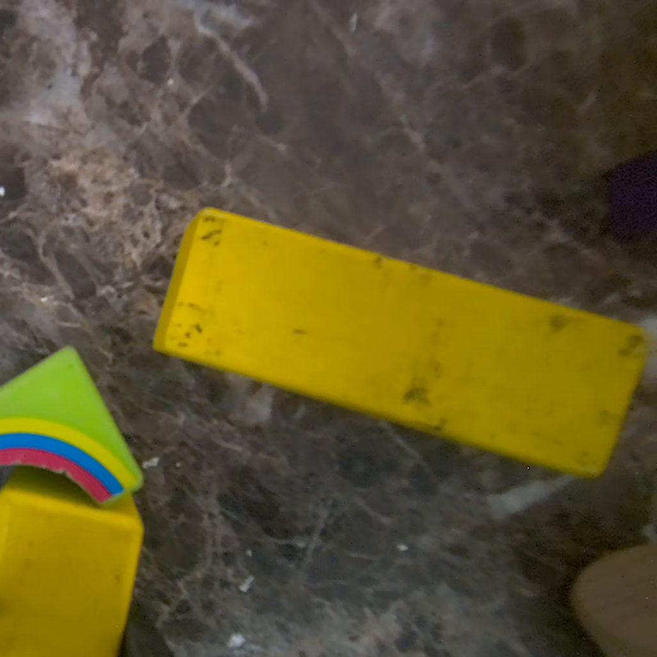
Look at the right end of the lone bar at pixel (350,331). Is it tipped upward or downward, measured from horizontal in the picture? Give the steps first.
Ends: right (639,420); left (169,276)
Result: down
